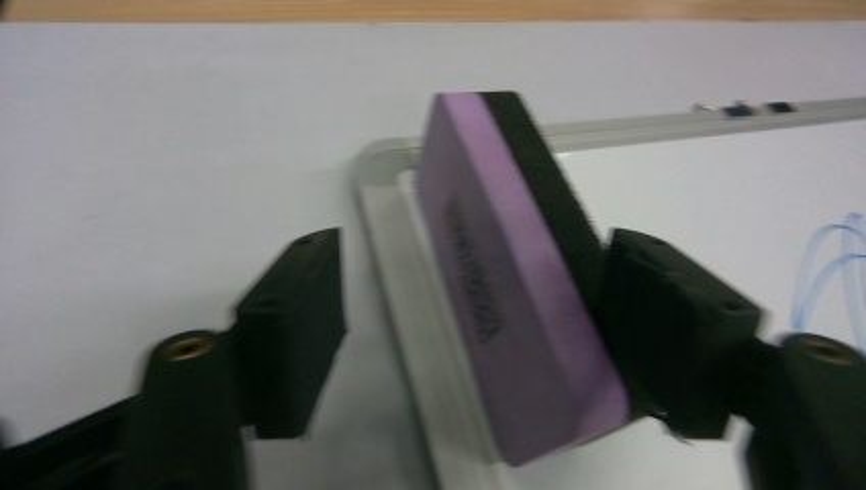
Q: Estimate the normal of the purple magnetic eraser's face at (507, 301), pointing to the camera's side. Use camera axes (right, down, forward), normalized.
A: x=-0.92, y=0.11, z=-0.36
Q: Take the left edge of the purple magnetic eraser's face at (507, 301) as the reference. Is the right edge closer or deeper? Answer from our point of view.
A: closer
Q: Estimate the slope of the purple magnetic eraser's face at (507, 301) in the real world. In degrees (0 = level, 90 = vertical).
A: 85 degrees
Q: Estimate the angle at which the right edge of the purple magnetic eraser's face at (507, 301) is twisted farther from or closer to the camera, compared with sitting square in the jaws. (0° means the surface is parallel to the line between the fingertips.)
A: closer by 68 degrees
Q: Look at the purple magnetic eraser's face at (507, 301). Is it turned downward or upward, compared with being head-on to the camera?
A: down
